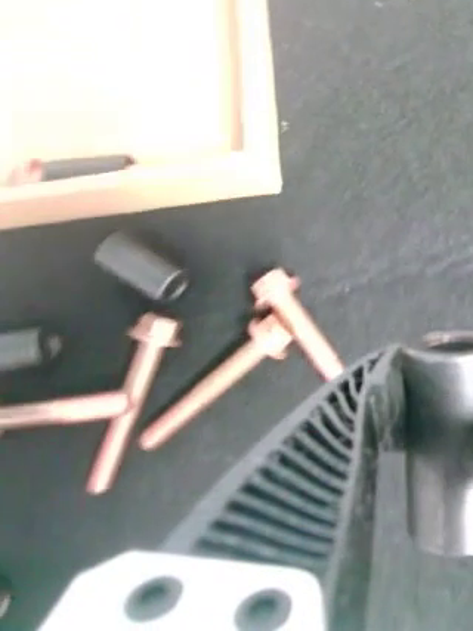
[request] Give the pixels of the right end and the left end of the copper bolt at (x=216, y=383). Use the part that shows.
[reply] (x=284, y=325) and (x=143, y=447)
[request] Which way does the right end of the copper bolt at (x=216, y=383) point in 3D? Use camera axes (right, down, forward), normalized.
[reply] [0.71, -0.65, -0.28]
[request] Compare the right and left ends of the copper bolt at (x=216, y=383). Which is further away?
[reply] left
